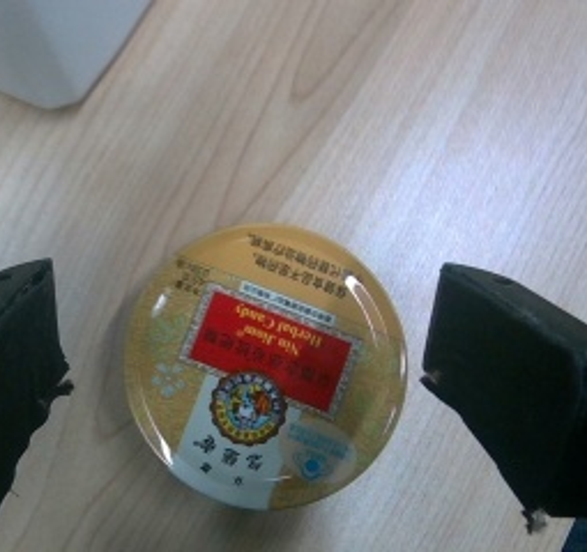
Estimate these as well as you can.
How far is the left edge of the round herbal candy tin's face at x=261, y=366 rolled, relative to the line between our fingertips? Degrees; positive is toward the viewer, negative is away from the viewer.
-1
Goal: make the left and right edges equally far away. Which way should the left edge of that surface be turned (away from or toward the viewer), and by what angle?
turn it away from the viewer by 6 degrees
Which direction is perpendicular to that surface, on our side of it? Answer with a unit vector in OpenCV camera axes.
x=0.16, y=-0.16, z=-0.97
